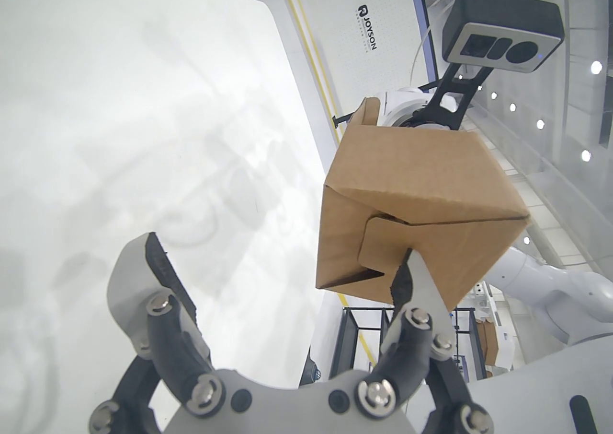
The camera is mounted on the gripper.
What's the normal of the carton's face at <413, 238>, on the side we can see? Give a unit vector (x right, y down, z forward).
x=-0.23, y=0.61, z=-0.76

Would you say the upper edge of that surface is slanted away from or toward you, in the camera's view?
toward

